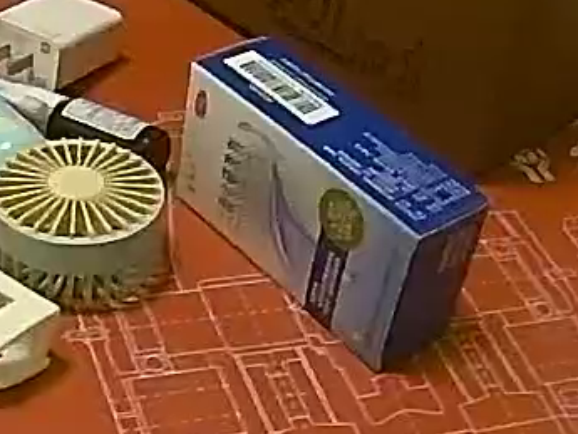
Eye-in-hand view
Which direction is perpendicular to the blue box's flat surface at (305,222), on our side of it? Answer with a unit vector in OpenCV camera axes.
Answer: (-0.73, 0.32, -0.61)
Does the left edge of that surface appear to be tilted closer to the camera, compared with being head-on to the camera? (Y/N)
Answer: N
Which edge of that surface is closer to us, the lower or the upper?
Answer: upper
